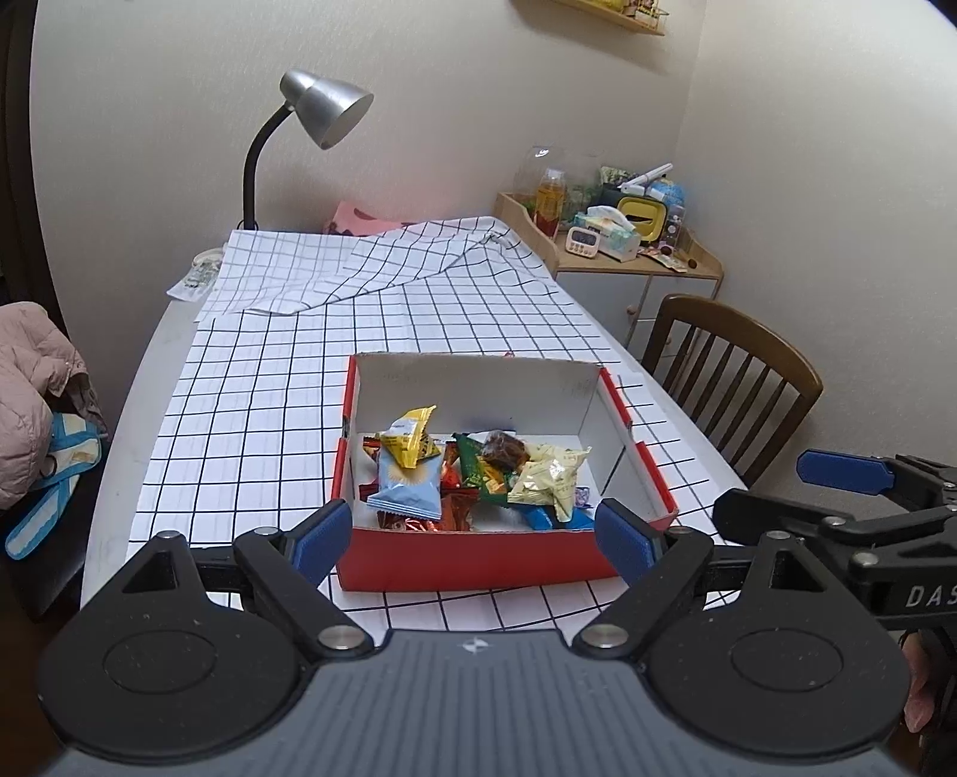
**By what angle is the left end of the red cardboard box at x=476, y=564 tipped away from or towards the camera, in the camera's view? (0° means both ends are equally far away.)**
11 degrees towards

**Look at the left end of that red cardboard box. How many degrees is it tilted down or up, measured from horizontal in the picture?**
2 degrees down

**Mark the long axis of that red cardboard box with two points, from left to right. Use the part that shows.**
x=337, y=562 and x=614, y=554

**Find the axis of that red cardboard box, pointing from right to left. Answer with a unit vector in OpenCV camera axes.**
[-0.98, -0.04, -0.18]

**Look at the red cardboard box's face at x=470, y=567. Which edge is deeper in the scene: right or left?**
Right

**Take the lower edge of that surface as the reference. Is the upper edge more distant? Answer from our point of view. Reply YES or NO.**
NO

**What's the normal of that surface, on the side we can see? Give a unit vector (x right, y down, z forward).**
[0.11, 0.68, -0.73]

